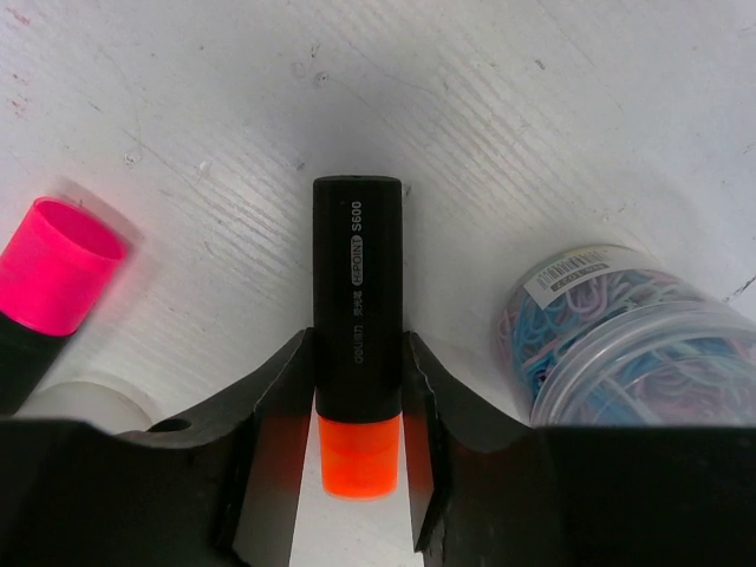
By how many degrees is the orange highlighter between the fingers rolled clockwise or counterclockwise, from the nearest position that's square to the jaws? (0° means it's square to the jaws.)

0 degrees

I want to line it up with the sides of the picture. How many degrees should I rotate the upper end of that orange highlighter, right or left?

0 degrees

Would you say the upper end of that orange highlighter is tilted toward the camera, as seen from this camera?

yes

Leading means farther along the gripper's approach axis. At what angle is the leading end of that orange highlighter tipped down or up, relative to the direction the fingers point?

57 degrees up

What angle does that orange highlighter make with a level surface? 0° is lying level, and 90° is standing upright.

4 degrees

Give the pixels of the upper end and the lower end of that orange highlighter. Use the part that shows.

(x=358, y=176) and (x=359, y=499)

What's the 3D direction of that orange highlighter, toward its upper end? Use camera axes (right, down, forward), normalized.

x=0.01, y=-0.95, z=-0.30

